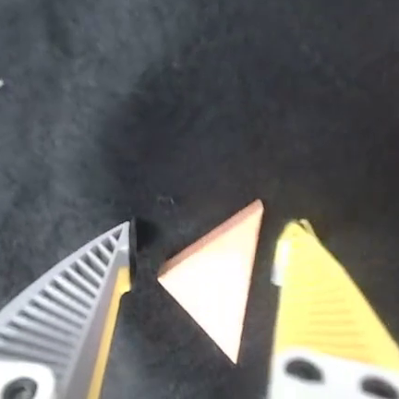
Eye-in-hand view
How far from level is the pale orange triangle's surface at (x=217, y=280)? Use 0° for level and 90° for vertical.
2°.
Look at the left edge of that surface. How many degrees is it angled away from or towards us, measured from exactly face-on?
6° towards.
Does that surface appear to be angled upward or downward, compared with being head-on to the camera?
Down.
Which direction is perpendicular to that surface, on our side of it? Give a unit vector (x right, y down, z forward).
[0.06, 0.37, -0.93]
